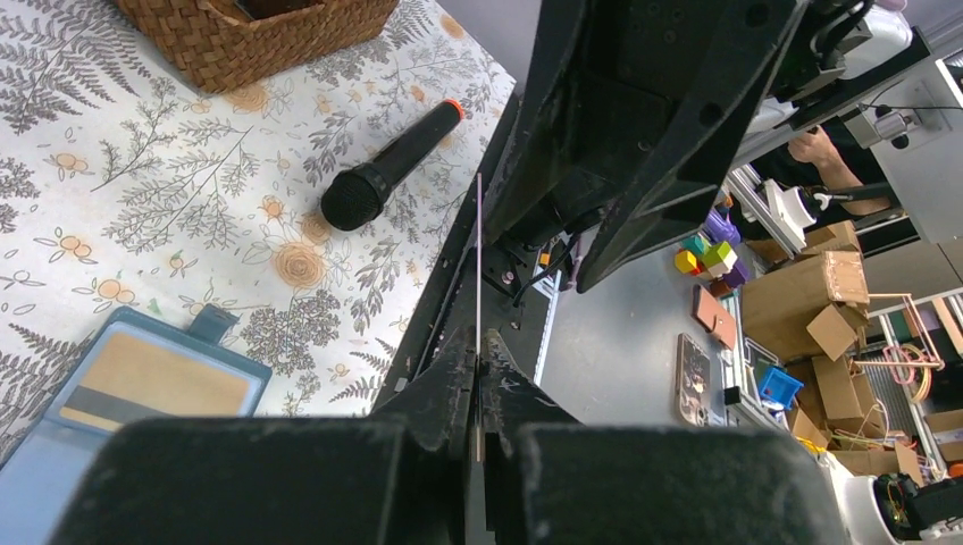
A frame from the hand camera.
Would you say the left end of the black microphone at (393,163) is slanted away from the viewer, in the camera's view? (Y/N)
N
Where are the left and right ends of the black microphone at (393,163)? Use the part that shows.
(330,223) and (457,102)
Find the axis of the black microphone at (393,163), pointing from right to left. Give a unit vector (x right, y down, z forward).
x=-0.33, y=0.60, z=-0.73
